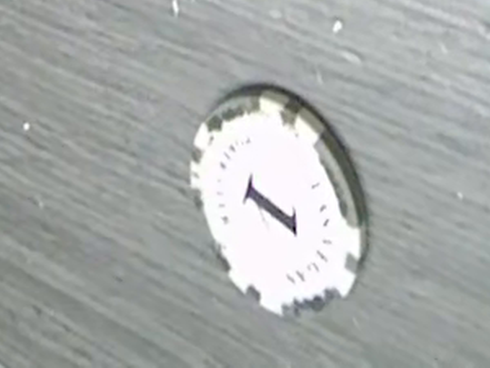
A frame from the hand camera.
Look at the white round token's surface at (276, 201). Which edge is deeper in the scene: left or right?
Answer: the left edge
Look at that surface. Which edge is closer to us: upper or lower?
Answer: the upper edge
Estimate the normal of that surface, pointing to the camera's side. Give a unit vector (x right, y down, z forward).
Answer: x=-0.54, y=0.47, z=-0.70
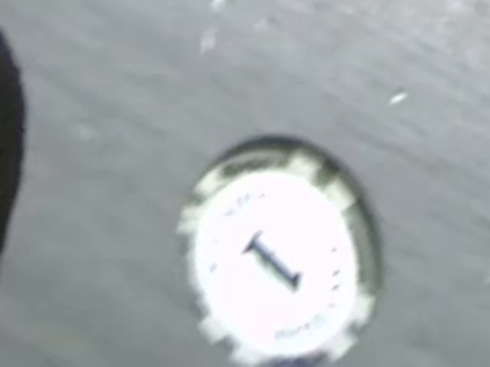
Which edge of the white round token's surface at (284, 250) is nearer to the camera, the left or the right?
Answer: the right edge
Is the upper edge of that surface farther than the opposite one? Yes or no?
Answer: no
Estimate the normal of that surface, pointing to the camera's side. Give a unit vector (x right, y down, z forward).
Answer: x=-0.37, y=0.49, z=-0.79
